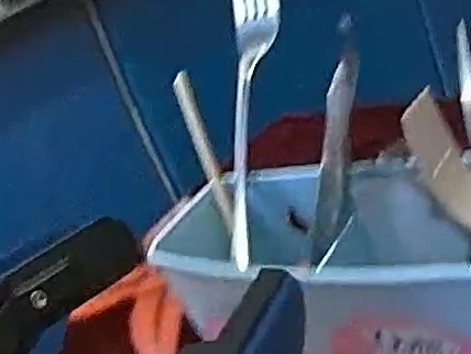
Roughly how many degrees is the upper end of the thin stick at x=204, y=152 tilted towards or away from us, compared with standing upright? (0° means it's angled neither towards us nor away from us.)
26° away from us
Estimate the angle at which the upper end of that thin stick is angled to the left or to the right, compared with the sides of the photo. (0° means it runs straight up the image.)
20° to the left
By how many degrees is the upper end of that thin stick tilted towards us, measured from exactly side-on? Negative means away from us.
-7
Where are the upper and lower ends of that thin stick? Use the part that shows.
x=177, y=72 and x=235, y=231
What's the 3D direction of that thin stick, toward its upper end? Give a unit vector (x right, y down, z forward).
(-0.36, -0.93, 0.07)
